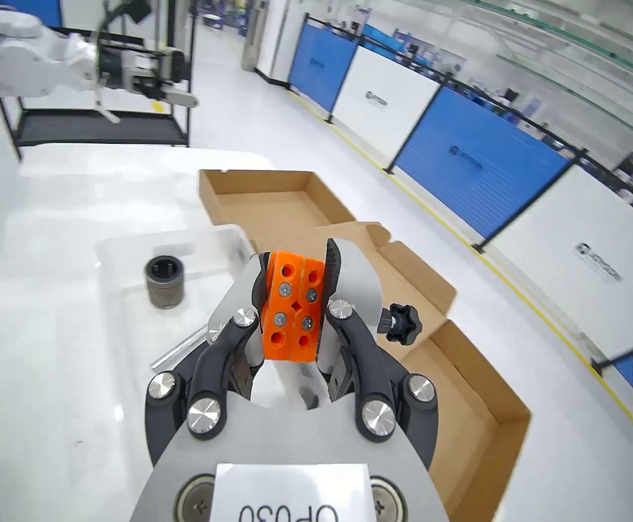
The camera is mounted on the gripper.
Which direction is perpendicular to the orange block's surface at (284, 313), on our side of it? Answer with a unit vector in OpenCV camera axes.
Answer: x=0.31, y=-0.02, z=-0.95
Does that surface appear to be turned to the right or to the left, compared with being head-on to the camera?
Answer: Right
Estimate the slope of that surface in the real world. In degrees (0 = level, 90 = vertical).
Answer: 39°
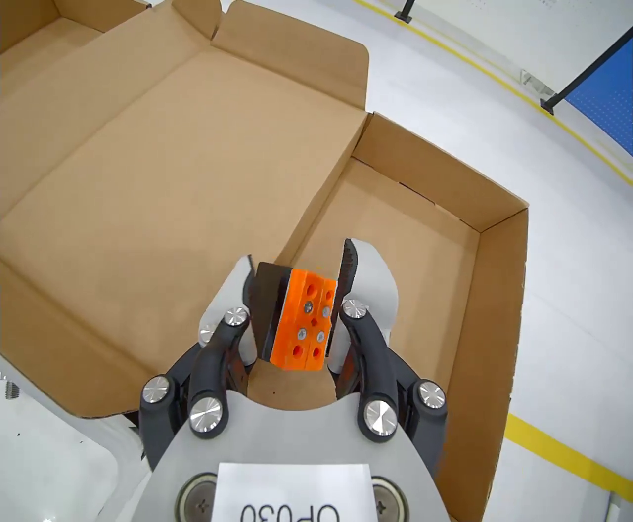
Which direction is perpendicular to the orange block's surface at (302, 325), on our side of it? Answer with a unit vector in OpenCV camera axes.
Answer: x=0.55, y=-0.01, z=-0.83
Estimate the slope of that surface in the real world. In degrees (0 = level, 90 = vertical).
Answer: 30°
